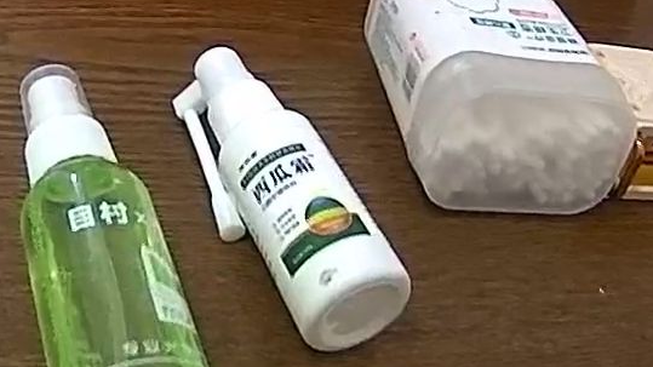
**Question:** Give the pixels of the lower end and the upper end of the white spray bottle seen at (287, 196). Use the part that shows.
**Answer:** (378, 333) and (193, 61)

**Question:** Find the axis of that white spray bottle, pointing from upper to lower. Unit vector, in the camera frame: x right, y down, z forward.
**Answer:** x=0.46, y=0.61, z=-0.65

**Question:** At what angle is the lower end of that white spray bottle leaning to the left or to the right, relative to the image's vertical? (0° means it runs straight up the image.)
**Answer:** right by 34°

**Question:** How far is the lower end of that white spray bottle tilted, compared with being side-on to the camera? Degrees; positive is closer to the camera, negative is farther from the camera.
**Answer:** 43

